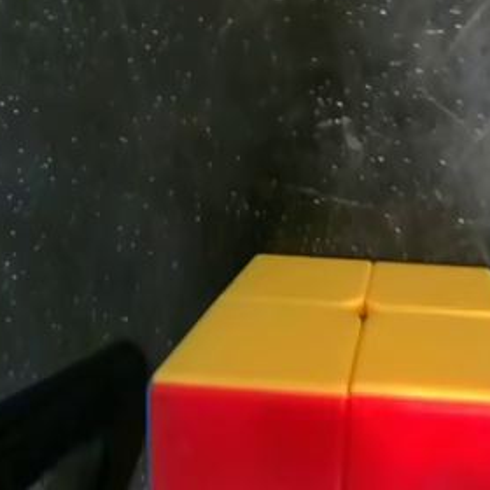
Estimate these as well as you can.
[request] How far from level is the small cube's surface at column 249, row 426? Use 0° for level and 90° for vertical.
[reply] 1°
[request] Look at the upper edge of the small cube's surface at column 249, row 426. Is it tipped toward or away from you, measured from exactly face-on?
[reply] toward
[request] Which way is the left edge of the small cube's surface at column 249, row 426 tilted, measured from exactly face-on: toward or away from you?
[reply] away
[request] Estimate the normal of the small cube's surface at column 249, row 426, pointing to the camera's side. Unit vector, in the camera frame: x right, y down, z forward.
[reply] [-0.29, 0.22, -0.93]
